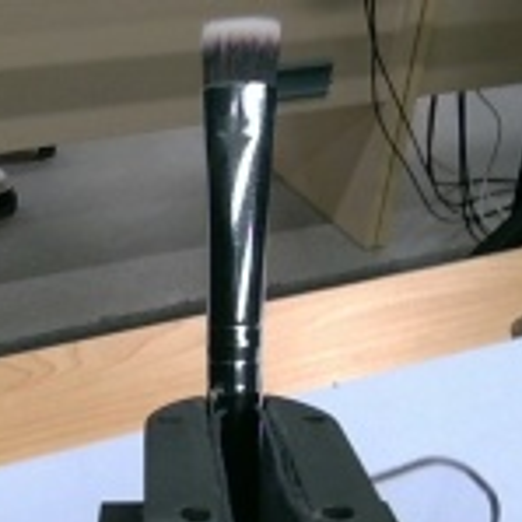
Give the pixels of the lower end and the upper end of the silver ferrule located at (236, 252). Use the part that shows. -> (233, 408) and (239, 82)
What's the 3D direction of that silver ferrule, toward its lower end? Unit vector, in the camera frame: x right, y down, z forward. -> (-0.01, 0.99, -0.17)
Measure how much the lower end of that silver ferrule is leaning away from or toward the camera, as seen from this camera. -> Toward by 11 degrees
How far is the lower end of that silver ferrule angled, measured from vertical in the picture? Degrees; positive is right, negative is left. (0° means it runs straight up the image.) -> -1
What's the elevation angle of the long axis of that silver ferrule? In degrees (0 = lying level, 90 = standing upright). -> 51 degrees
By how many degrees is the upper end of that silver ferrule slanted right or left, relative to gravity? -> Left by 4 degrees
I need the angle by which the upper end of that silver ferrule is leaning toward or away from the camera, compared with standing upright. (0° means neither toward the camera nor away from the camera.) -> Away by 39 degrees
